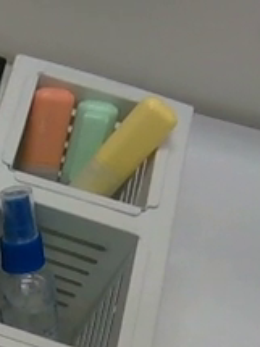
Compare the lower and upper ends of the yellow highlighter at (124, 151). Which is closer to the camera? Upper.
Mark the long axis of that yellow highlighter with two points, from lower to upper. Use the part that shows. (83, 195) and (168, 104)
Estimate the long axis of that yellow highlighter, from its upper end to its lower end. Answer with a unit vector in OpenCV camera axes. (-0.68, 0.71, 0.20)
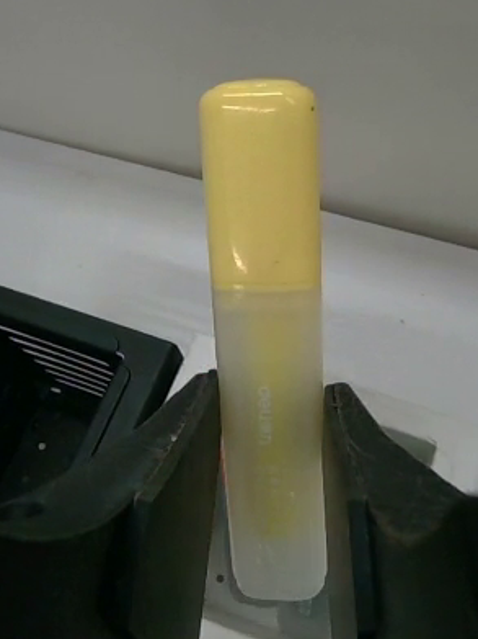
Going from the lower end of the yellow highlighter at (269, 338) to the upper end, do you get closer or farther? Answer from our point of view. Closer.
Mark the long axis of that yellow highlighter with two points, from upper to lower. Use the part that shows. (260, 81) and (279, 600)
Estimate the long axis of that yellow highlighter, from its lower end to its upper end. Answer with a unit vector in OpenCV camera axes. (-0.05, -0.95, -0.30)
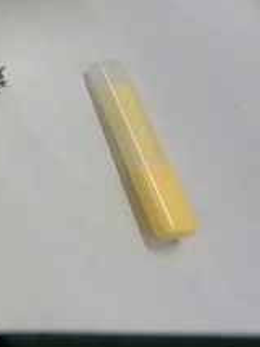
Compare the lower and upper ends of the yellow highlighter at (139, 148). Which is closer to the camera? Lower.
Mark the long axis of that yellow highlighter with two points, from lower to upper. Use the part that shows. (178, 238) and (102, 62)
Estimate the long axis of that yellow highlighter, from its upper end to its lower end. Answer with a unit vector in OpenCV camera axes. (0.32, 0.91, -0.28)
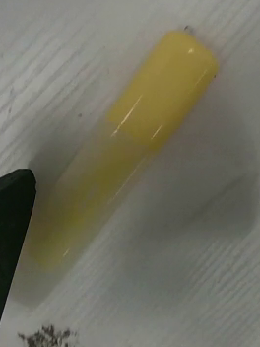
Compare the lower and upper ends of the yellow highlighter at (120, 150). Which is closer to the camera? Upper.
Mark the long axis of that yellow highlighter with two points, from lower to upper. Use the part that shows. (37, 264) and (199, 42)
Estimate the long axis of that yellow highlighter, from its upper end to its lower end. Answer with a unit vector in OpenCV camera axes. (-0.57, 0.77, 0.28)
